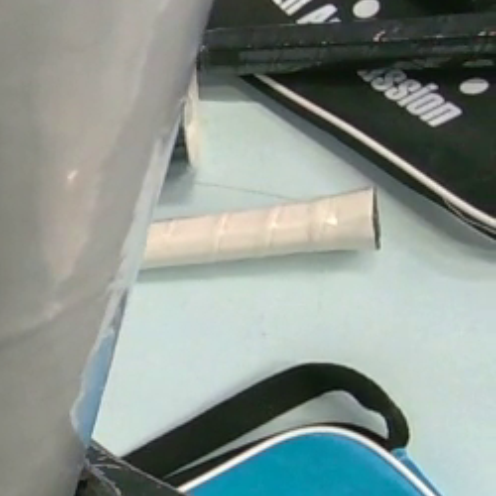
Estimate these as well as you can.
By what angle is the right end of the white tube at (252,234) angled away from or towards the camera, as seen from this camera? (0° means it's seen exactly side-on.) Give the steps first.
Ends: right (378,220); left (141,247)
Axis, left to right (right, down, forward): [0.99, -0.10, -0.13]
Result: towards the camera by 7 deg
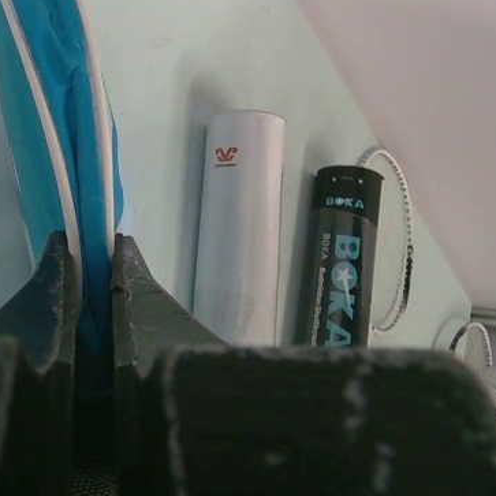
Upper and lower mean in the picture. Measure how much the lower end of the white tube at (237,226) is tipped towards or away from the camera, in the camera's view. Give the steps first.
Ends: lower (229,343); upper (244,111)
Axis, upper to lower (right, down, forward): [-0.07, 1.00, -0.03]
Result: towards the camera by 4 deg
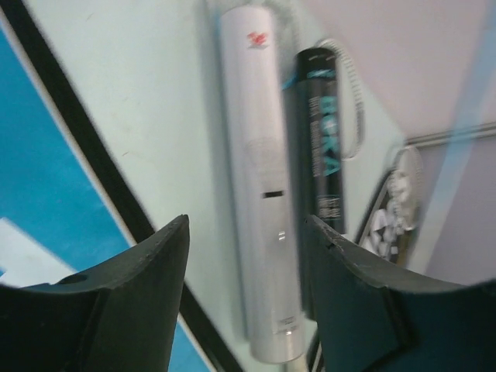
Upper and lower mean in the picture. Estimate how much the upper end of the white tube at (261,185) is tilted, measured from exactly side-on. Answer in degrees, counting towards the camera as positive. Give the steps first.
Ends: upper (244,6); lower (278,363)
Axis, lower to upper (right, down, forward): [-0.10, -1.00, 0.00]
Result: 1
